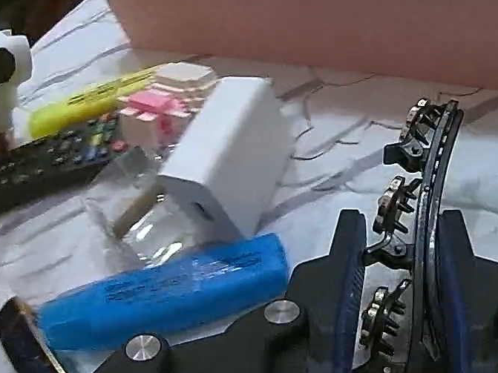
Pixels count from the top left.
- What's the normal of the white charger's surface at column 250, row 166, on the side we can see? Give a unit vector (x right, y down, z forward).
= (0.79, 0.08, -0.61)
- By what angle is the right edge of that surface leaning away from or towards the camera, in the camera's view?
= away by 53 deg
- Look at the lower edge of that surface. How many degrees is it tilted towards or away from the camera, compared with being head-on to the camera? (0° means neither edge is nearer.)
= away by 6 deg
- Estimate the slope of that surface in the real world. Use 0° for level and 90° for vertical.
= 86 deg
